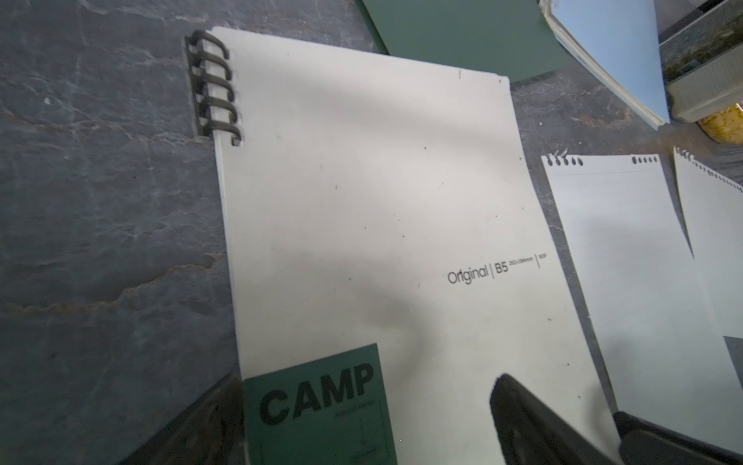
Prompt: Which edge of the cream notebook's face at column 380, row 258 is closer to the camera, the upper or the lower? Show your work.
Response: Normal (right, down, forward): x=0.36, y=-0.25, z=-0.90
Result: the lower edge

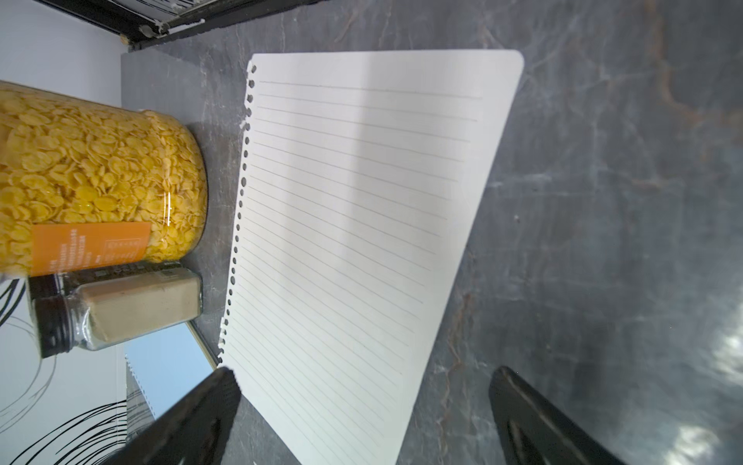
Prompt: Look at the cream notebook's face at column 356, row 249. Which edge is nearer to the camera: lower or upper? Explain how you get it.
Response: Normal (right, down, forward): x=-0.55, y=0.08, z=-0.83
Result: the upper edge

